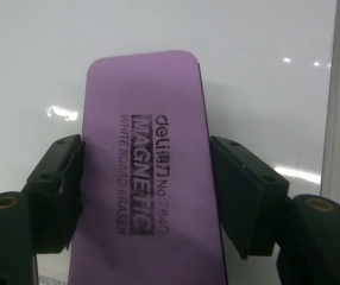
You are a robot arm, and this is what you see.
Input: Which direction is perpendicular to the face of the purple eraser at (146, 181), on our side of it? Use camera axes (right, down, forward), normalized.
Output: [0.02, -0.34, -0.94]
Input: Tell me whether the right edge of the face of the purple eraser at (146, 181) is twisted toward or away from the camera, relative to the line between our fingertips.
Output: Toward.
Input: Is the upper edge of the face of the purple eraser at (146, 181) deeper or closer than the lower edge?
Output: Deeper.
